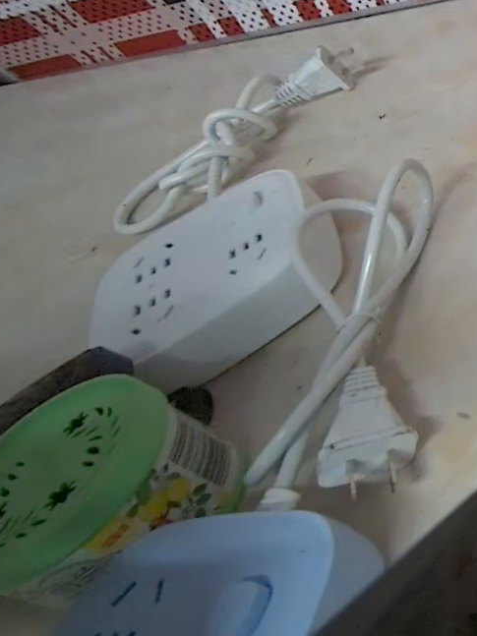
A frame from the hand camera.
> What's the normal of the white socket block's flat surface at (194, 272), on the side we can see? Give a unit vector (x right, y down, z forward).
x=-0.65, y=-0.57, z=-0.51
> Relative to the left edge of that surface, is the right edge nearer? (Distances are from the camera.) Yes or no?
yes
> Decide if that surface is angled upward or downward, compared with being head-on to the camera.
up
